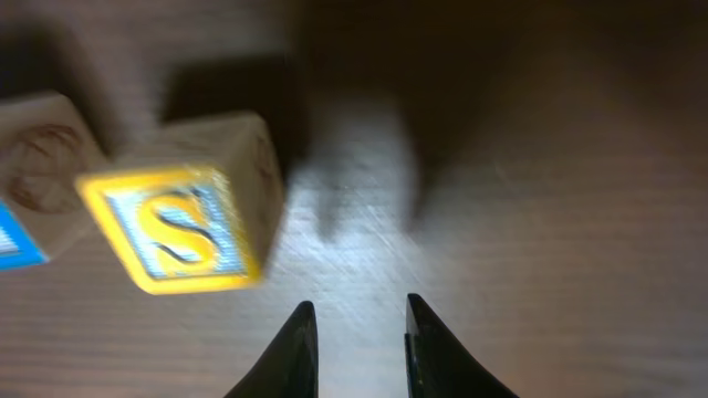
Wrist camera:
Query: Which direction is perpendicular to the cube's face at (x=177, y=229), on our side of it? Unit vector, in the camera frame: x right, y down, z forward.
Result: [0.00, 0.47, -0.88]
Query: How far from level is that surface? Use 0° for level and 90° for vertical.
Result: 3°
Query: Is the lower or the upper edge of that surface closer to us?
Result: upper
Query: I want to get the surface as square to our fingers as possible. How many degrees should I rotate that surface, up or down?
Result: turn it up by 3°
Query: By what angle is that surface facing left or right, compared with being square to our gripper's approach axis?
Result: 0°
